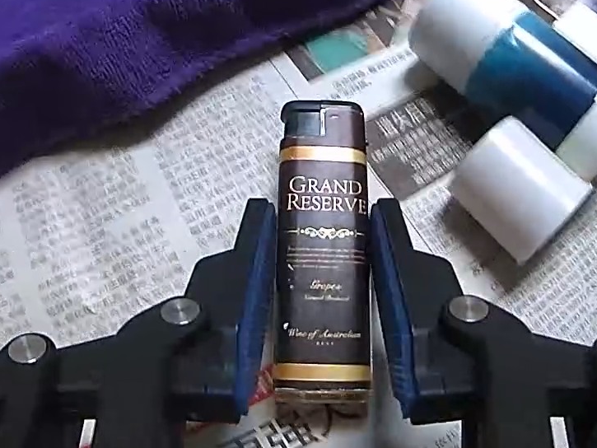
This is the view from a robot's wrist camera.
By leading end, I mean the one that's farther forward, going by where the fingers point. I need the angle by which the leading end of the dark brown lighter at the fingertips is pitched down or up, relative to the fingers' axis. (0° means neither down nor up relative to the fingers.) up by 43°
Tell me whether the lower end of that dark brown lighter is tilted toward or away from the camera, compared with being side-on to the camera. toward
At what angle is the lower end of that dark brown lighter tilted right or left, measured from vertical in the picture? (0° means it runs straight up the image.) left by 2°
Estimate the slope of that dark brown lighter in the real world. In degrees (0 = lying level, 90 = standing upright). 6°
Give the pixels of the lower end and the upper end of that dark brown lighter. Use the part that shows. <317, 401> and <327, 101>
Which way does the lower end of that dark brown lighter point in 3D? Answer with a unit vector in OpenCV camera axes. [-0.05, 0.96, -0.27]
